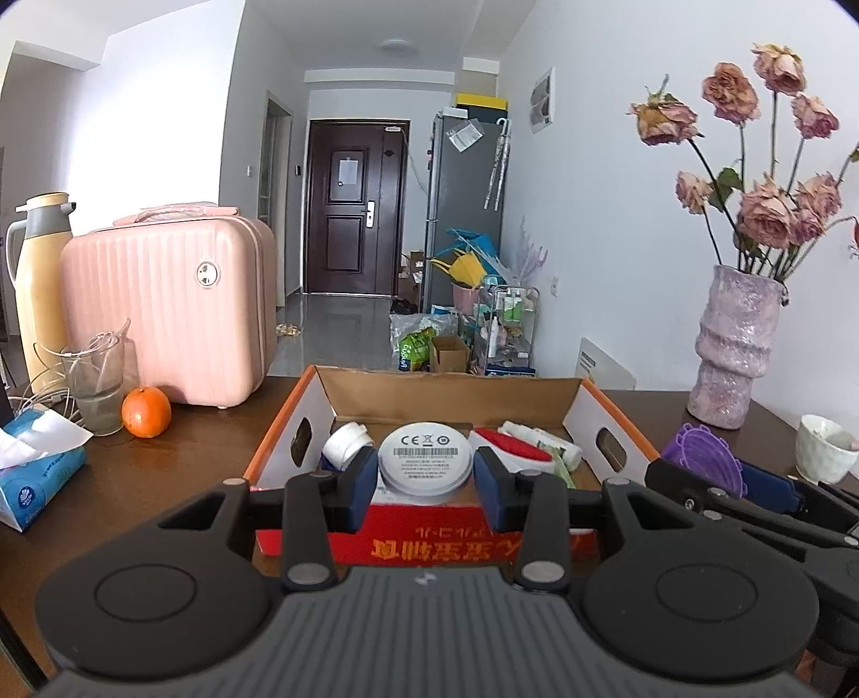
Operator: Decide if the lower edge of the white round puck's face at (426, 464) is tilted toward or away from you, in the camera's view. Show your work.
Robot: Normal (right, down, forward): [-0.01, -0.84, -0.55]
Result: Toward me
